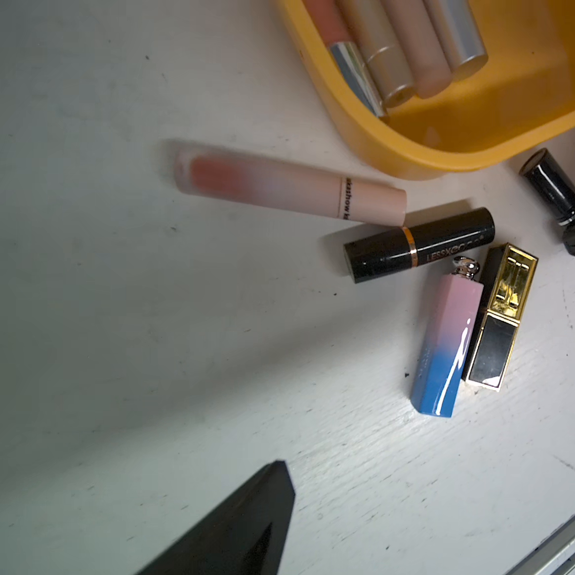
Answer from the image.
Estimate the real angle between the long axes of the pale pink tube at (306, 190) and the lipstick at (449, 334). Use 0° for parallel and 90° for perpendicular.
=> 81 degrees
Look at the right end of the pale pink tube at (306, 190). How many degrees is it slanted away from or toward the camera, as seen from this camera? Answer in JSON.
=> {"direction": "toward", "degrees": 8}
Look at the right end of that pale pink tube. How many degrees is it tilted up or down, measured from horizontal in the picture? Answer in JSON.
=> {"direction": "down", "degrees": 11}
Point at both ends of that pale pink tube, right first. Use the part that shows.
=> (405, 210) and (175, 165)
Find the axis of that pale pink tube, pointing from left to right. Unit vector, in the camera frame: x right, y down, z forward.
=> [0.98, 0.10, -0.14]
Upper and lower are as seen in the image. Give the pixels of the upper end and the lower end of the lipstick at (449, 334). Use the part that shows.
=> (467, 257) and (429, 415)
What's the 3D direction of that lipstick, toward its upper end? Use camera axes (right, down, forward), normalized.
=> [0.26, -0.97, -0.02]
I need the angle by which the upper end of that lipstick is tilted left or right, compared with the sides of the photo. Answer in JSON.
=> {"direction": "right", "degrees": 13}
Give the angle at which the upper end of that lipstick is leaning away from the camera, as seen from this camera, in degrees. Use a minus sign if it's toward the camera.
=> -2
